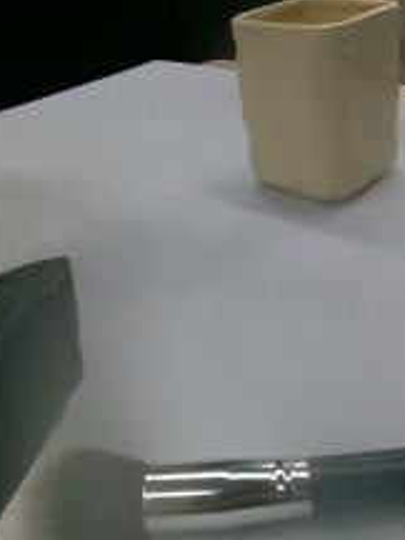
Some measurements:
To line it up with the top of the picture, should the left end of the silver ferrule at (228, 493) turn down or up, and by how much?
Turn it up by 3°
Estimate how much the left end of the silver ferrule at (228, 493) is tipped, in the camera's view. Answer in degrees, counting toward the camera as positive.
-6
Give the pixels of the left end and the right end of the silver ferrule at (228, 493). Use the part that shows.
(143, 497) and (310, 489)
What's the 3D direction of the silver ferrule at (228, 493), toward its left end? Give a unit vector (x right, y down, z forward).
(-0.99, 0.03, 0.14)
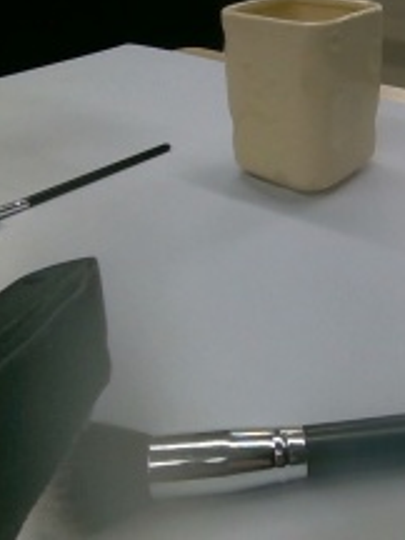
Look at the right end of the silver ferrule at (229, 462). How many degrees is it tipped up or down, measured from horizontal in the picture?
Up by 9°
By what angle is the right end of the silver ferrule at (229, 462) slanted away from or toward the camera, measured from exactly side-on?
Toward the camera by 3°
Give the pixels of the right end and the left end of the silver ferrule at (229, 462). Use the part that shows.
(305, 450) and (149, 474)
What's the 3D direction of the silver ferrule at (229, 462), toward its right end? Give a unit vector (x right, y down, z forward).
(0.99, -0.10, -0.07)
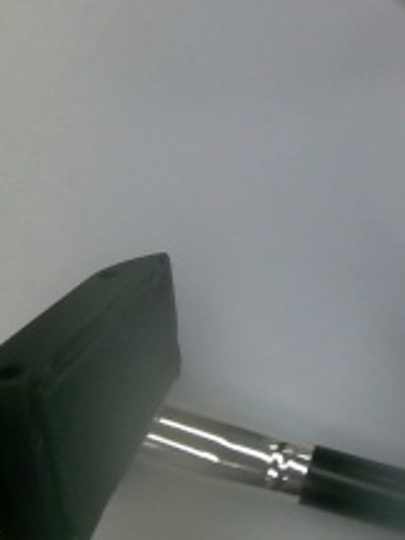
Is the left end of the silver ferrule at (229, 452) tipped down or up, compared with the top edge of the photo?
Up
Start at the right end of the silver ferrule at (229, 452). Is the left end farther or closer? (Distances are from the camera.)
Farther
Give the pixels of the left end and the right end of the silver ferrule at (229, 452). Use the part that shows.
(149, 428) and (305, 475)
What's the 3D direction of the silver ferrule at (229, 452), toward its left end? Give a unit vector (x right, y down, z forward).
(-0.90, -0.27, 0.33)
